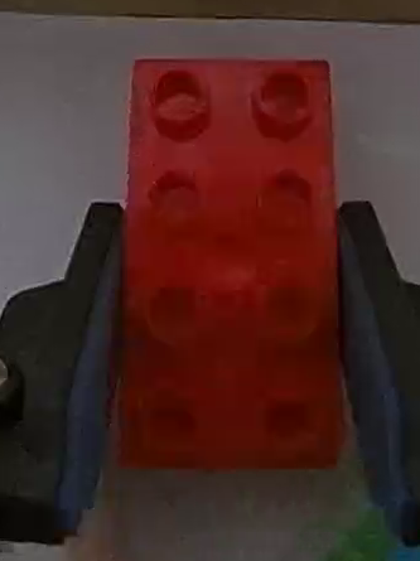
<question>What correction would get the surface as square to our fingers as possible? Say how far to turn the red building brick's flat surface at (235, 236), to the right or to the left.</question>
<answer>Turn it right by 4°</answer>
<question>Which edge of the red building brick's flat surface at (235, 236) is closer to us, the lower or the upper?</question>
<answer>Lower</answer>
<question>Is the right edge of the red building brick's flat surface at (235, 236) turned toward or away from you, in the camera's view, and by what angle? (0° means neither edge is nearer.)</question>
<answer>Toward by 2°</answer>
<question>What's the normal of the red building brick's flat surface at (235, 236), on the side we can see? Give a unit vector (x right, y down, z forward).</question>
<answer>[-0.07, -0.19, -0.98]</answer>
